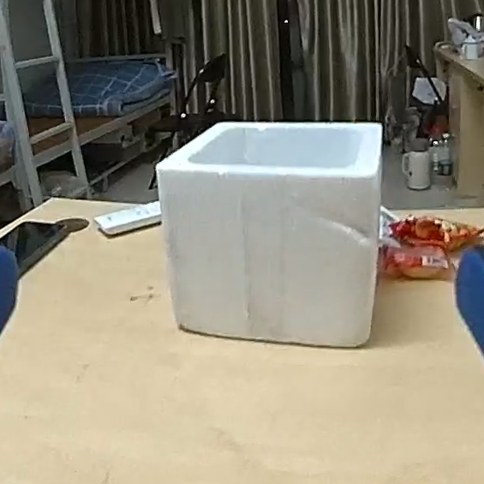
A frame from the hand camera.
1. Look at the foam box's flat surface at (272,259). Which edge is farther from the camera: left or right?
The left edge.
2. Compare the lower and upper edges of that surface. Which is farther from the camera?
The lower edge.
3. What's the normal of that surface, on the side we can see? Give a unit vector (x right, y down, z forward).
(-0.26, 0.42, -0.87)
